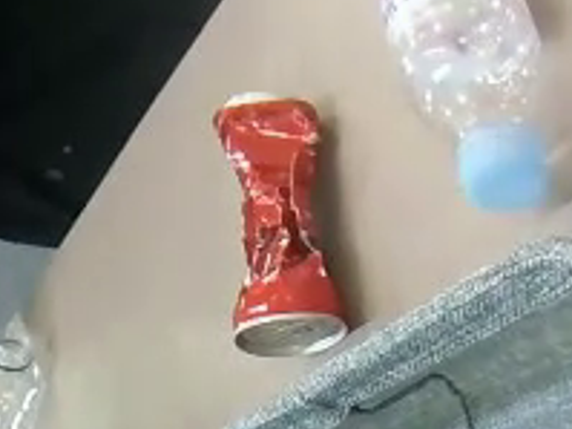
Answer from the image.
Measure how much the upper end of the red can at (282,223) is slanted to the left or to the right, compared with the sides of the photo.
6° left
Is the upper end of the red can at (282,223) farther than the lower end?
yes
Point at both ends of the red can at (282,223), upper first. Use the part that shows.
(267,93) and (294,354)
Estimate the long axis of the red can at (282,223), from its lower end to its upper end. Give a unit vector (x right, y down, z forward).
(-0.08, -0.84, 0.54)
